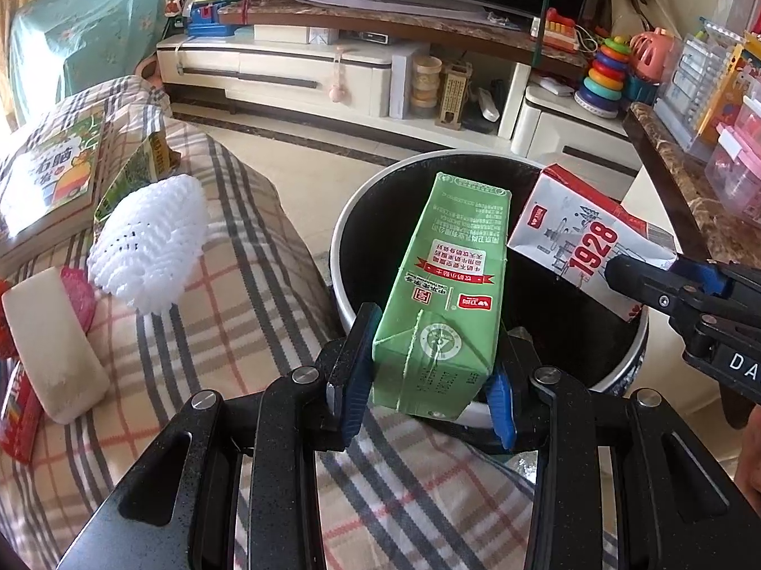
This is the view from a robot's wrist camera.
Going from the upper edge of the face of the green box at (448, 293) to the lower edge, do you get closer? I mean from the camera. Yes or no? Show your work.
Normal (right, down, forward): x=0.06, y=-0.61, z=-0.79
Result: yes
